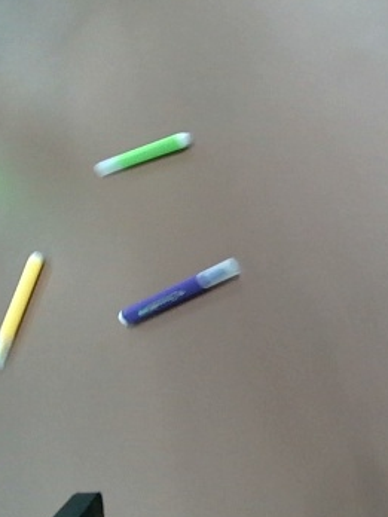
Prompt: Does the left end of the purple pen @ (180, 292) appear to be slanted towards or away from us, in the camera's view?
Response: away

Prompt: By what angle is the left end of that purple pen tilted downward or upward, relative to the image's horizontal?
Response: down by 27°

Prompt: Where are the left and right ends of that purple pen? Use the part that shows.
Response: (121, 322) and (238, 264)

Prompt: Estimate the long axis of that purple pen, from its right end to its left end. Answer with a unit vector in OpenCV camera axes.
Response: [-0.76, 0.41, 0.50]

